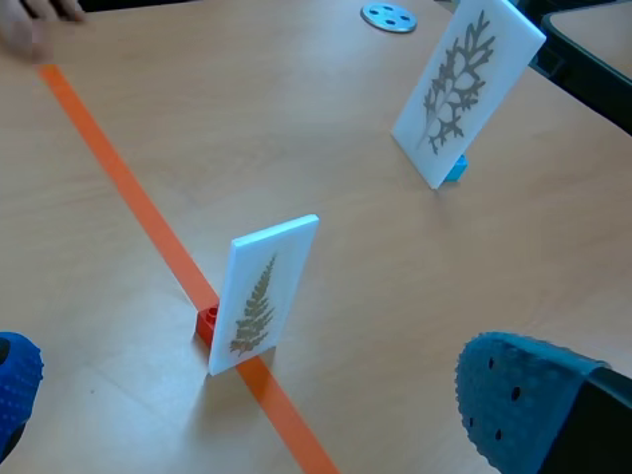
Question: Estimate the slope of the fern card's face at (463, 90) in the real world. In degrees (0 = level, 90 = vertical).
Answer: 83°

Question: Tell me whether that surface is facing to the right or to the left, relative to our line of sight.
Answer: to the left

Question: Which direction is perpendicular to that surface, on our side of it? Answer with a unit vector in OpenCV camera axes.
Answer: [-0.84, 0.01, -0.55]

